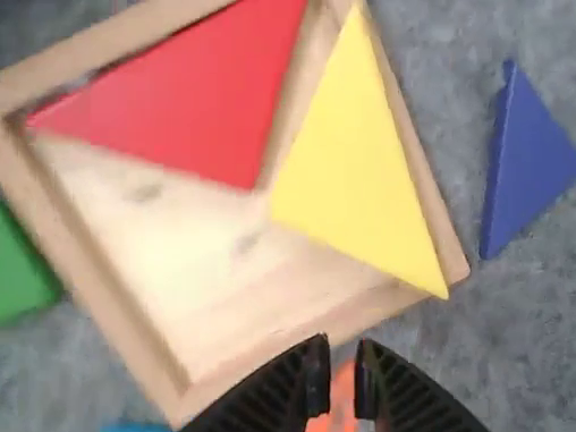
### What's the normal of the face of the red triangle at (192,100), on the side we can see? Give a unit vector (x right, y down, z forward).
x=-0.01, y=0.17, z=-0.99

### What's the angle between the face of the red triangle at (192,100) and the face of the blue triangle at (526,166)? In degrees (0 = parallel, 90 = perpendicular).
3°

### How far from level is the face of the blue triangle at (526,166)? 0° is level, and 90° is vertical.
2°

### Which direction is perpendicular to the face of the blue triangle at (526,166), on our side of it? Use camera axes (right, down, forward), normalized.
x=0.02, y=0.19, z=-0.98

